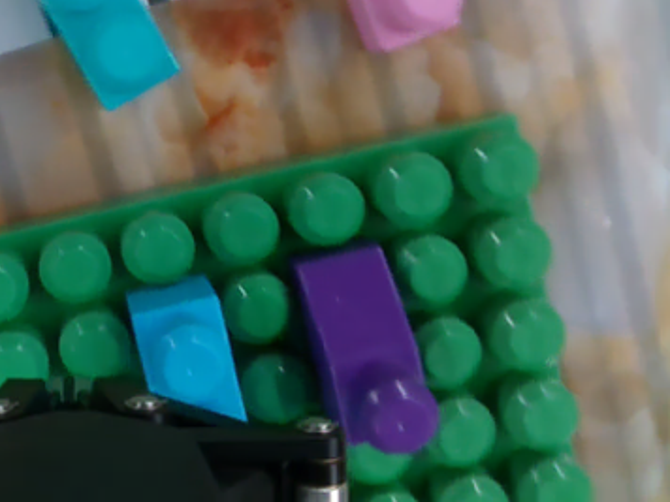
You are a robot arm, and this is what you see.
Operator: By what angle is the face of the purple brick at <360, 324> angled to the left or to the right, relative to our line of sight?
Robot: 8° right
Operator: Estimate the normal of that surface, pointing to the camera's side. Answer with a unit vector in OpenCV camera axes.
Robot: (0.12, -0.19, -0.97)
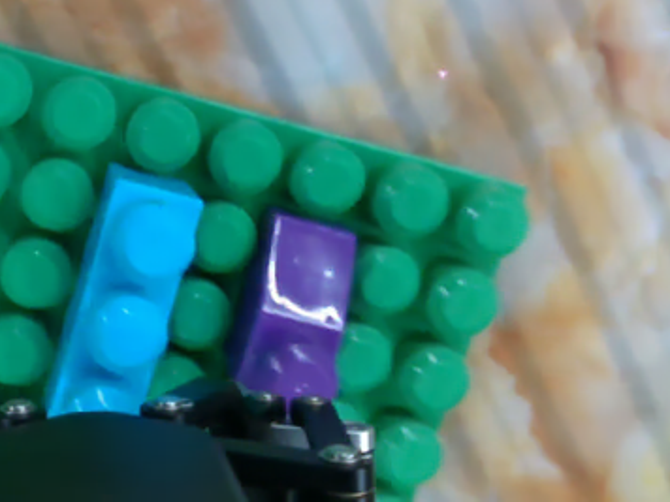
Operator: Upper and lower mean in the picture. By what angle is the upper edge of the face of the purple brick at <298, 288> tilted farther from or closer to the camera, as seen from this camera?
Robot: 4° farther
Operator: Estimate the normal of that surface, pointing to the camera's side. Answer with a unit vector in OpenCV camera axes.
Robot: (0.41, -0.10, -0.90)
